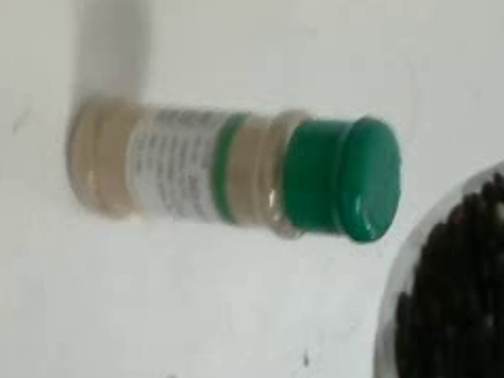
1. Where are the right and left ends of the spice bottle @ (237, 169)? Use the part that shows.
(400, 188) and (70, 149)
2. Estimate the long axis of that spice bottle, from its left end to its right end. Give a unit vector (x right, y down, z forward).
(0.85, 0.09, -0.51)
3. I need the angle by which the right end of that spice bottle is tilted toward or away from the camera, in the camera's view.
Toward by 32°.
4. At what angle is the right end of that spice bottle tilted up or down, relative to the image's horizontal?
Down by 7°.
